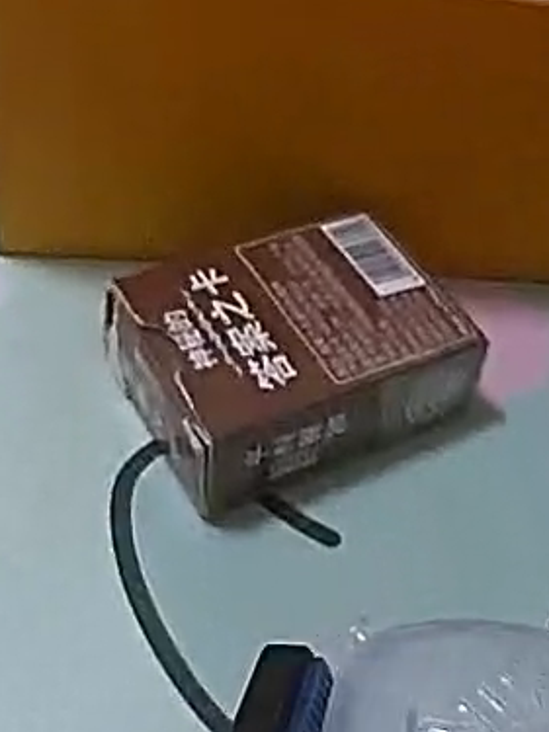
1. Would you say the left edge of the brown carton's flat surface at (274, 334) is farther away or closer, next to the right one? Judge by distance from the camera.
closer
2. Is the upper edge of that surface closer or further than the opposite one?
further
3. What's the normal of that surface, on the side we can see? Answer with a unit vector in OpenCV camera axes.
[0.12, -0.67, -0.73]
